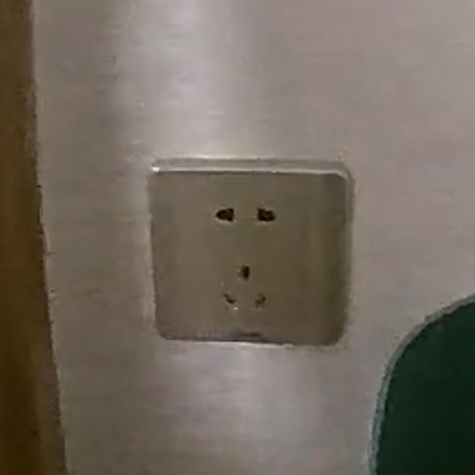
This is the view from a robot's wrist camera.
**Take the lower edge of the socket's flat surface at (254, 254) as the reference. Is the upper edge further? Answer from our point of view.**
No.

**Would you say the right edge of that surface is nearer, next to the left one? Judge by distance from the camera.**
Yes.

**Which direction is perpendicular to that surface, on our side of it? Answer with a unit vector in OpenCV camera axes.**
(-0.15, 0.49, -0.86)

